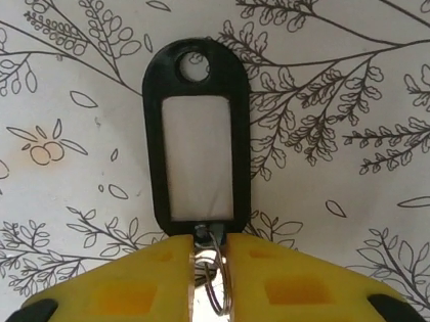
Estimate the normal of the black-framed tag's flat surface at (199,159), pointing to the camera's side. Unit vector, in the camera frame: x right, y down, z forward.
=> [-0.10, 0.41, -0.91]
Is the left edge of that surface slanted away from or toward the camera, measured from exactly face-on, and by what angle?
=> Away by 8 deg
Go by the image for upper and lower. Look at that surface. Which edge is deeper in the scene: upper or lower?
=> Lower
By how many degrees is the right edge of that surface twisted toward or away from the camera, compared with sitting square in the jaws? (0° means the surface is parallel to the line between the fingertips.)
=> Toward by 7 deg
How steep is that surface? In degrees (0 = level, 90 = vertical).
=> 2 deg
